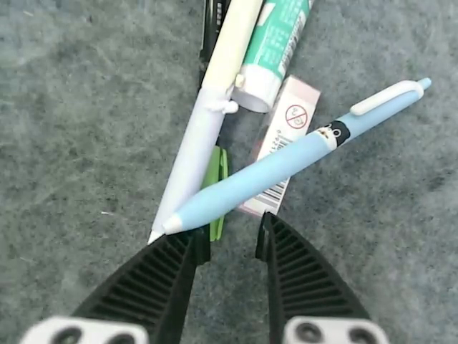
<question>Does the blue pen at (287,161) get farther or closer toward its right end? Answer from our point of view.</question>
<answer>Farther</answer>
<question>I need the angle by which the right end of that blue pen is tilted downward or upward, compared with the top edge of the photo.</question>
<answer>Upward by 30°</answer>
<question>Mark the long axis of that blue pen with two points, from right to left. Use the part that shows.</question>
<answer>(430,79) and (164,231)</answer>
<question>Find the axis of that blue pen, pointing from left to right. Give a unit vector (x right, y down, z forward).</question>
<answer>x=0.84, y=-0.46, z=0.27</answer>
